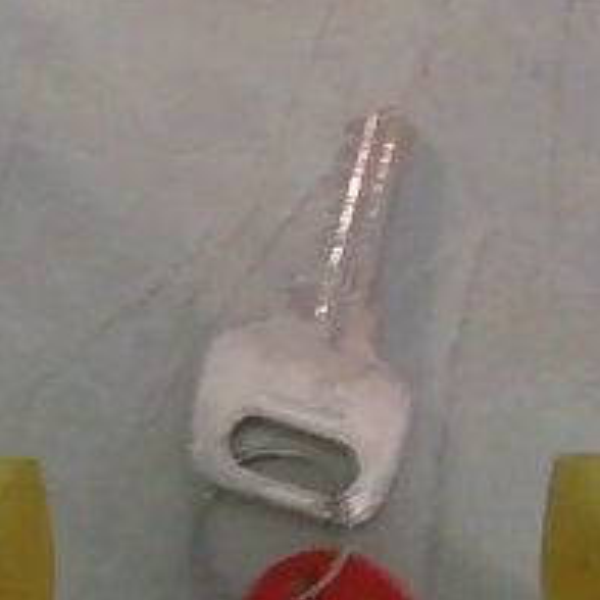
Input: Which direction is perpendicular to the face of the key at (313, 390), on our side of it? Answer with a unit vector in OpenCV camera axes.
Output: x=0.07, y=-0.37, z=-0.93
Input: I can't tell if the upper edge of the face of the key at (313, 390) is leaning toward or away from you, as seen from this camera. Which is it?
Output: away
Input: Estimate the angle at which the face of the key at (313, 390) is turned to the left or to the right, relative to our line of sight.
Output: 5 degrees right
